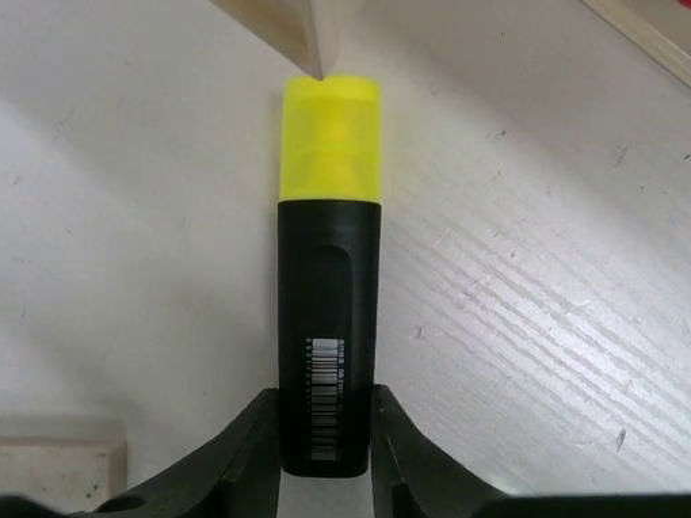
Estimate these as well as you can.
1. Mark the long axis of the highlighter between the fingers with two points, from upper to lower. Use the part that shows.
<329, 75> and <328, 476>
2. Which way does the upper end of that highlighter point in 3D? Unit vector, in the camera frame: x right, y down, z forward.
(0.00, -1.00, 0.08)
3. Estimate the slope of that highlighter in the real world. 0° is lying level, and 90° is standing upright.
1°
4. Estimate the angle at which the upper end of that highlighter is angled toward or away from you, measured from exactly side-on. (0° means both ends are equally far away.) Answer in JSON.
{"direction": "away", "degrees": 3}
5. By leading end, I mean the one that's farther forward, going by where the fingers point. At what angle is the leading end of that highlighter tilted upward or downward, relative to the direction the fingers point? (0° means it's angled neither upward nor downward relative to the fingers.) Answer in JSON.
{"direction": "up", "degrees": 43}
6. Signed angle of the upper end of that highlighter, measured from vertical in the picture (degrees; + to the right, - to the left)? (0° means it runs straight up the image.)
0
